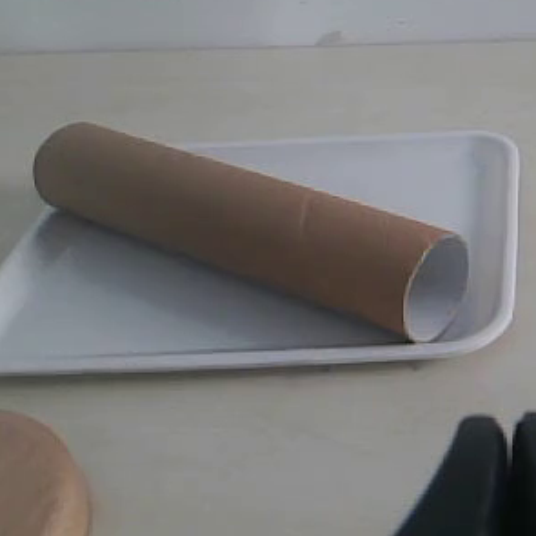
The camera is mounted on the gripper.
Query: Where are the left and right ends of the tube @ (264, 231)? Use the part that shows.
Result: (37, 151) and (462, 301)
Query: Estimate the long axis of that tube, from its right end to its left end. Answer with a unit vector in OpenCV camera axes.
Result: x=-0.69, y=-0.27, z=0.67
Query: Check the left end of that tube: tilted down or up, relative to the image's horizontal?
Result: Up.
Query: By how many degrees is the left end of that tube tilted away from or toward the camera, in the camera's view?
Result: Away by 46 deg.
